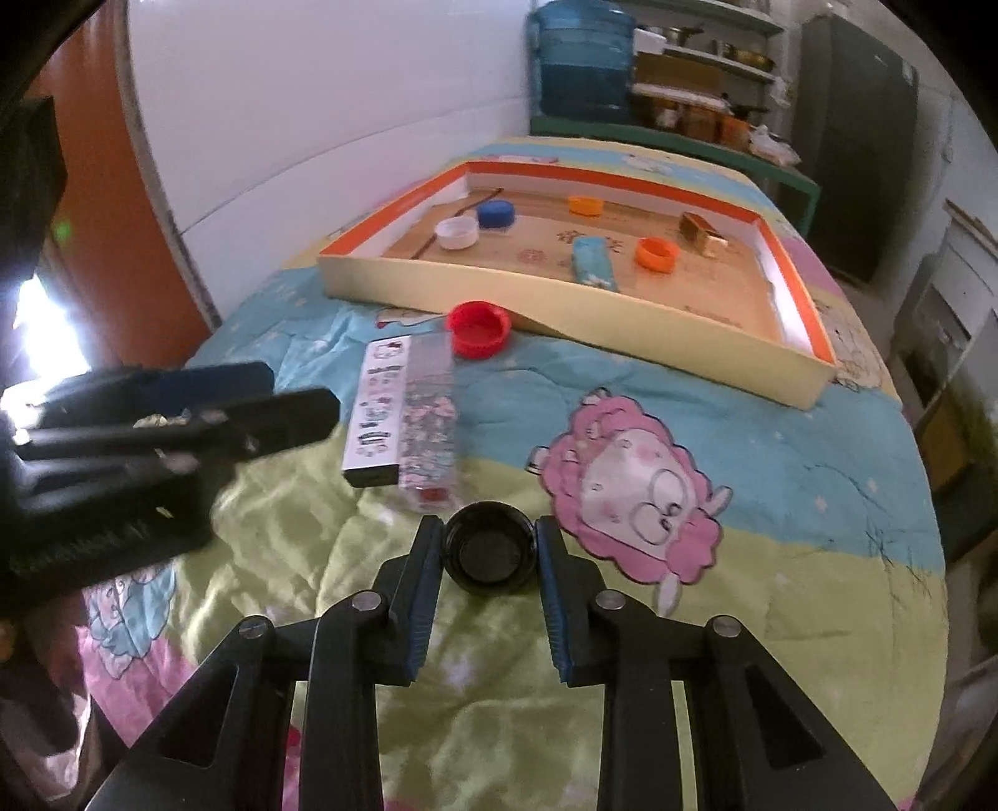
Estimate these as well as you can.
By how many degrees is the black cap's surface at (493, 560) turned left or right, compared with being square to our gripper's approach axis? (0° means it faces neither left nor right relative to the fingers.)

9° left

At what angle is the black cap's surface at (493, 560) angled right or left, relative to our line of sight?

7° left

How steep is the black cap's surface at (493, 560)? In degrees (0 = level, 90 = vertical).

19°

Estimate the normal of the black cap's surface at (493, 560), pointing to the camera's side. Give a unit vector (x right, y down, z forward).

[-0.11, -0.37, -0.92]

